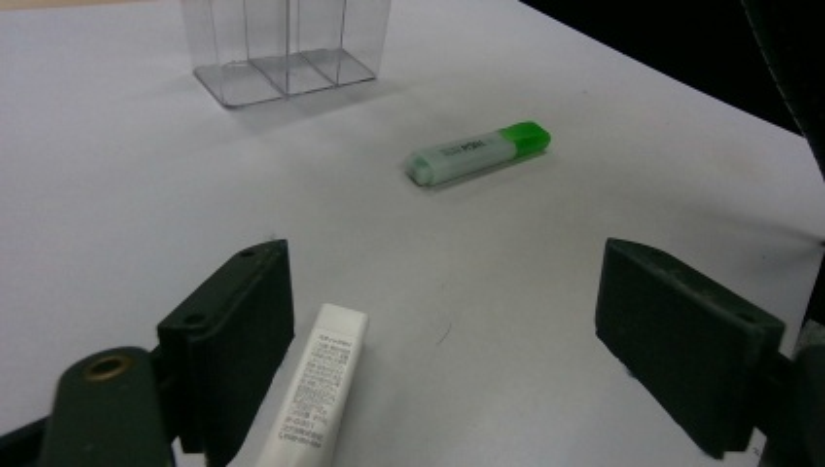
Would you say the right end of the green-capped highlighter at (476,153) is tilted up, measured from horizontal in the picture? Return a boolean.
true

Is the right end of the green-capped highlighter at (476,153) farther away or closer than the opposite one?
farther away

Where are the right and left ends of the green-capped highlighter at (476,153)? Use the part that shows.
(549,133) and (406,172)

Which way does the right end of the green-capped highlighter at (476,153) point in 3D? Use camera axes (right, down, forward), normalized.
[0.79, -0.30, 0.54]

